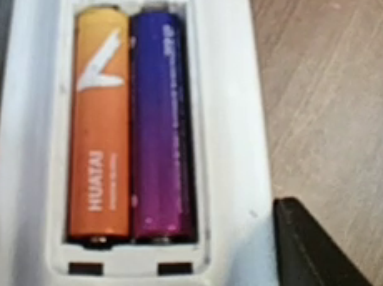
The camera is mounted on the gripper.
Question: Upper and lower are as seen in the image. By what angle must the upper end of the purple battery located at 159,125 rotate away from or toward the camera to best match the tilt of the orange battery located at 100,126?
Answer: 0°

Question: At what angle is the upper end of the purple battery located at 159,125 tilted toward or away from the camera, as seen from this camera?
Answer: away by 20°

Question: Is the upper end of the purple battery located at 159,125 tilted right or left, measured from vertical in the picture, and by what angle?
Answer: left by 1°

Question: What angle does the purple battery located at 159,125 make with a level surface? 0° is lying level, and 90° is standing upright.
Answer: 24°

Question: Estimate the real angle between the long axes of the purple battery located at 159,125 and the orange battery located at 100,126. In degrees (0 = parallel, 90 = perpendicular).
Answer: 1°

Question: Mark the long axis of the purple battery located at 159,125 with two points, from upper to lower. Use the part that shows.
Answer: 157,10 and 161,241

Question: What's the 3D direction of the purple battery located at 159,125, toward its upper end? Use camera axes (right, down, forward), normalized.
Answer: x=-0.04, y=-0.95, z=0.30

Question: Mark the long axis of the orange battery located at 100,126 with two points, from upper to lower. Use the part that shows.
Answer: 103,8 and 98,243

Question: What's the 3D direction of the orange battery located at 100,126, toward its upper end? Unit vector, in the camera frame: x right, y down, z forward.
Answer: x=-0.05, y=-0.95, z=0.30

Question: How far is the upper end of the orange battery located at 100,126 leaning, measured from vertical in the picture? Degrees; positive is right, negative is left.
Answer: 1

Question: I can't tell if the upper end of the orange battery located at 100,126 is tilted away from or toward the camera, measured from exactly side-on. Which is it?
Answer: away

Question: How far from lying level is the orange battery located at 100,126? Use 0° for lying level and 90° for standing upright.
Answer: 24°

